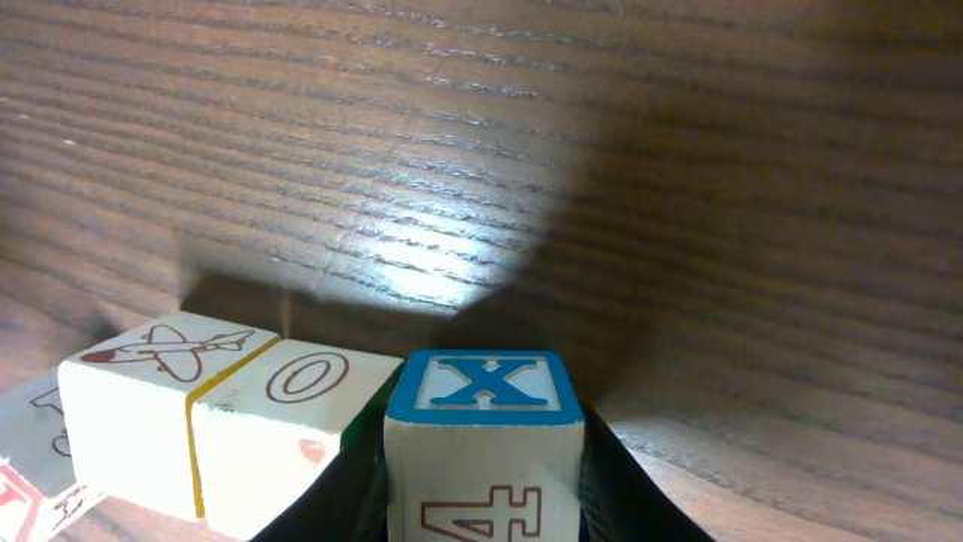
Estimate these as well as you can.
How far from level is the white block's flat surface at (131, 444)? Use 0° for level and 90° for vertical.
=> 1 degree
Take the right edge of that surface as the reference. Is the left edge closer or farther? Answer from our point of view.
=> farther
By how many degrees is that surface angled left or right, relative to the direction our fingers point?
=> 15 degrees left
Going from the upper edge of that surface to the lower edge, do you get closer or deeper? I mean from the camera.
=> deeper
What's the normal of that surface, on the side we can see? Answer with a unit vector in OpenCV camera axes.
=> (-0.25, 0.26, -0.93)
